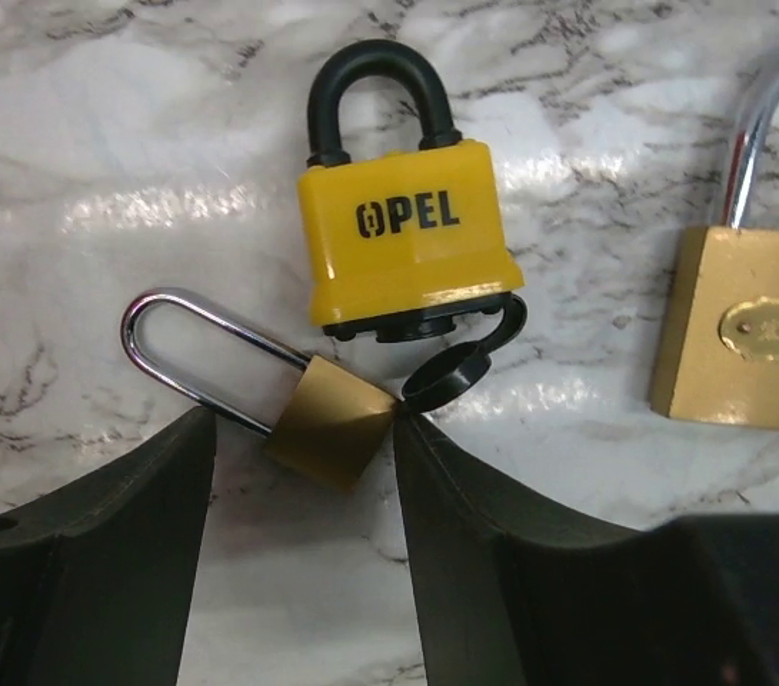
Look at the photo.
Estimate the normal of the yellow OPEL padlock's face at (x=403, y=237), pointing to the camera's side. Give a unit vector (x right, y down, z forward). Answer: [0.13, -0.01, -0.99]
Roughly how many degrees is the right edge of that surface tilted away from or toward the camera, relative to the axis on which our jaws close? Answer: Away from the camera by 1 degree
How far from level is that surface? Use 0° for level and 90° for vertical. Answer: 10 degrees
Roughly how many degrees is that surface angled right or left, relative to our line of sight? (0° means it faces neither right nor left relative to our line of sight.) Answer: Right by 9 degrees
